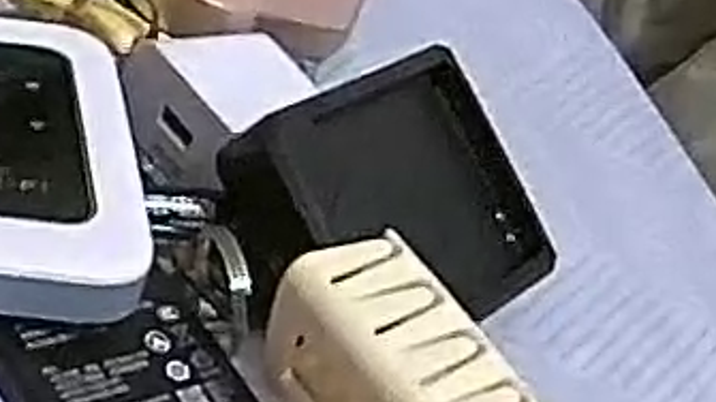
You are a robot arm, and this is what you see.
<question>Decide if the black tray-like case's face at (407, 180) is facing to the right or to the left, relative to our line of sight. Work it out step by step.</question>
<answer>Normal (right, down, forward): (0.73, -0.40, -0.56)
Result: To the right.</answer>
